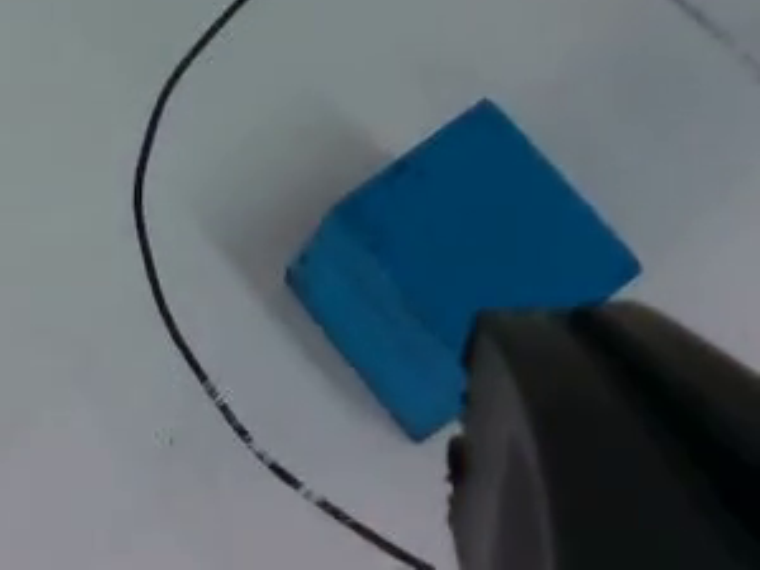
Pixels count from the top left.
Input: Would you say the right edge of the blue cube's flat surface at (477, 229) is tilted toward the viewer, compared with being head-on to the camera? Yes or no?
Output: no
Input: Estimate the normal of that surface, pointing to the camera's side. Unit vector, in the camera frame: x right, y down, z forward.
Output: (0.26, -0.29, -0.92)
